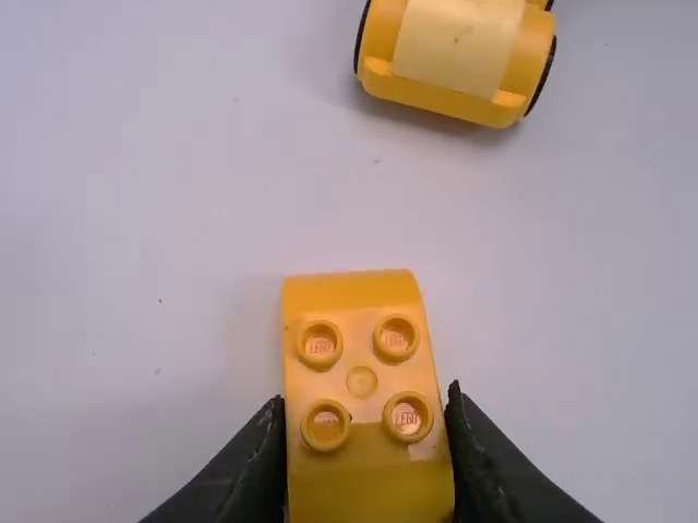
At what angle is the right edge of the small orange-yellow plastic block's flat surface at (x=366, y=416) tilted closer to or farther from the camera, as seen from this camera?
4 degrees farther.
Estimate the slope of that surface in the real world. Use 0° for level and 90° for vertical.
3 degrees.
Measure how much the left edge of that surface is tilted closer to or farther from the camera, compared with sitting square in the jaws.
3 degrees closer.
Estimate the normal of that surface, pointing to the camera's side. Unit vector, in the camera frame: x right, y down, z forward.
[0.02, -0.41, -0.91]
